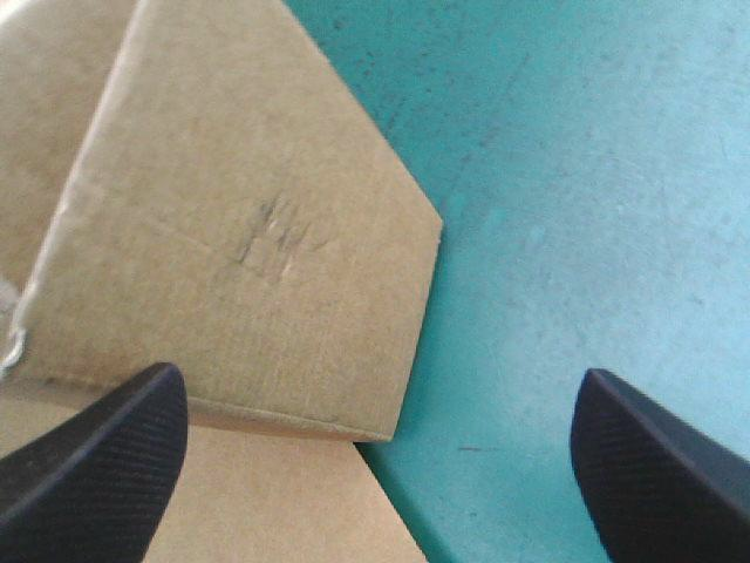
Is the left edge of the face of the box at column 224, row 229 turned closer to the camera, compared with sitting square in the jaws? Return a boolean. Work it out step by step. Normal (right, down, forward): (0.88, 0.14, -0.45)
Line between the fingertips: (1.00, 0.02, 0.01)
Result: True
